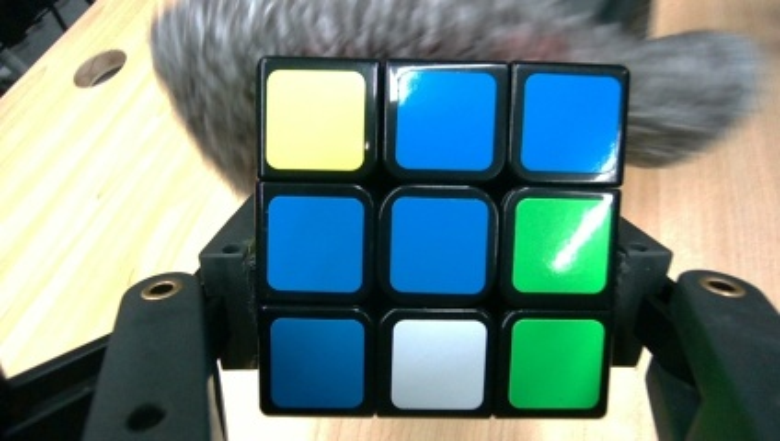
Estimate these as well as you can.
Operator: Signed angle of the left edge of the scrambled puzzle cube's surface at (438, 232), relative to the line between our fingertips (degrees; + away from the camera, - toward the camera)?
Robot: 0
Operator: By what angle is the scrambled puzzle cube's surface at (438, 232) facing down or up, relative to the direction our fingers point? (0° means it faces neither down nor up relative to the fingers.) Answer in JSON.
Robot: {"direction": "up", "degrees": 11}
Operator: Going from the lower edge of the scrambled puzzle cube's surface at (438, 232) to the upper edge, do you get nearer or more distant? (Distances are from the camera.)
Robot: Nearer
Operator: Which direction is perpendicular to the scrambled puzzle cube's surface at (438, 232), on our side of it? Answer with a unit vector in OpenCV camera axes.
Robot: x=0.00, y=0.11, z=-0.99
